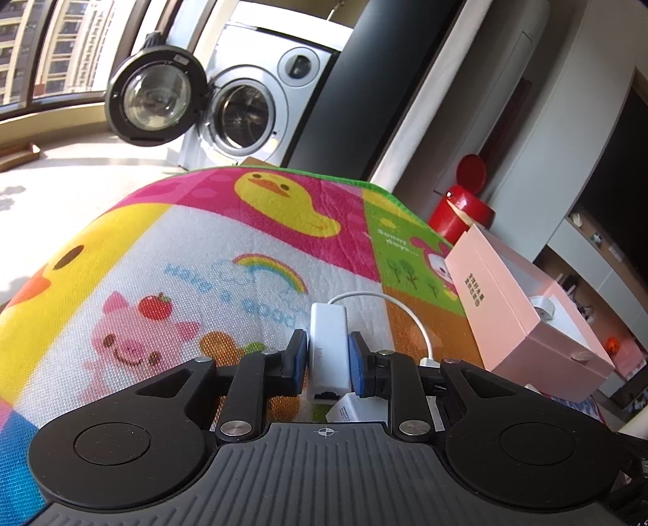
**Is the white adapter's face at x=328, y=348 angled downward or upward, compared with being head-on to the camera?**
Up.

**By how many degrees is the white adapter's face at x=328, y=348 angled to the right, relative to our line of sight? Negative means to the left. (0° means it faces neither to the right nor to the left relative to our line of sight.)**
4

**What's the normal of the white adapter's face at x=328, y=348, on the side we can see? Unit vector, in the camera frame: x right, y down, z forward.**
(0.05, -0.77, -0.64)

